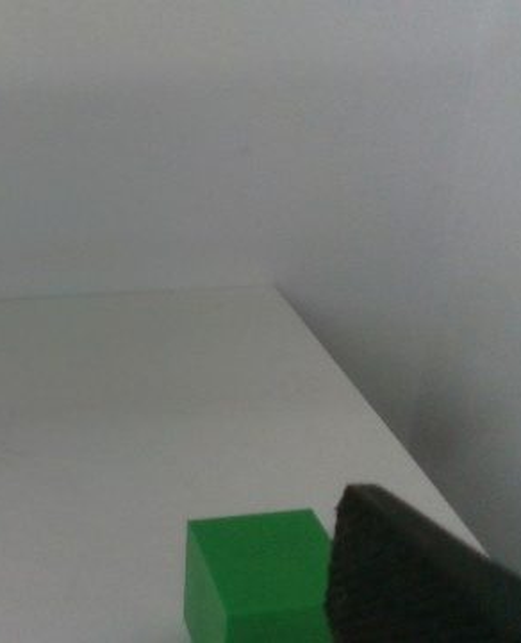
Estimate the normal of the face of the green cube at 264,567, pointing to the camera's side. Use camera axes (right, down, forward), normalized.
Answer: [0.05, -0.91, -0.41]
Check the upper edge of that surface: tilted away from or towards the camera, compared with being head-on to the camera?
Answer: Away.
